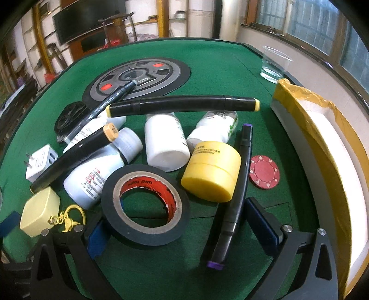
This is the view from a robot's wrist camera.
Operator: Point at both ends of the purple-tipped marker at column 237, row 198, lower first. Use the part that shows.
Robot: column 213, row 269 and column 249, row 123
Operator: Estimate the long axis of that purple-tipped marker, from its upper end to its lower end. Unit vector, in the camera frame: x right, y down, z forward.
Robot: (-0.36, 0.78, -0.51)
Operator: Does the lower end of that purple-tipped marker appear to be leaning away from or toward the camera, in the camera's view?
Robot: Toward
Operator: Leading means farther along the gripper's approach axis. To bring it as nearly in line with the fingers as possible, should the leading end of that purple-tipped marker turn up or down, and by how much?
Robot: Turn it 44 degrees down
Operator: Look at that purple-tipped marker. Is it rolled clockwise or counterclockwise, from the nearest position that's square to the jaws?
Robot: Clockwise
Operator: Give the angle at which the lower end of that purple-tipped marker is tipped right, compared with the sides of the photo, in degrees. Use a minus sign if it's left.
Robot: -14
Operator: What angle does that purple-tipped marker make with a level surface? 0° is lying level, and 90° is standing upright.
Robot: 2 degrees
